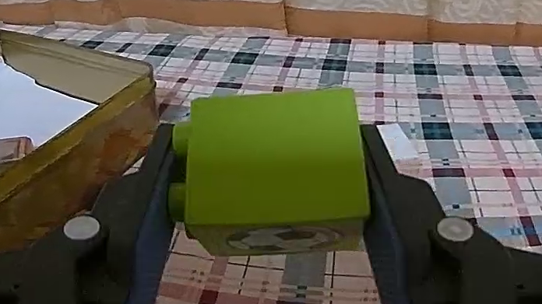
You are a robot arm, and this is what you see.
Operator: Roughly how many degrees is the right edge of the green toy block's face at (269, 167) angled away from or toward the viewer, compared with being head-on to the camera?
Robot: 1° toward the viewer.
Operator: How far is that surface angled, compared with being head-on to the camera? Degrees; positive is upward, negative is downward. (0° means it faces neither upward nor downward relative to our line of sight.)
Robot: 22
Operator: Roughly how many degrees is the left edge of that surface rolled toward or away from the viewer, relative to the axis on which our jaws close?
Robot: 2° away from the viewer.
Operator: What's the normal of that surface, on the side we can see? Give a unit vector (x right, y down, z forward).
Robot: [-0.02, -0.40, -0.92]
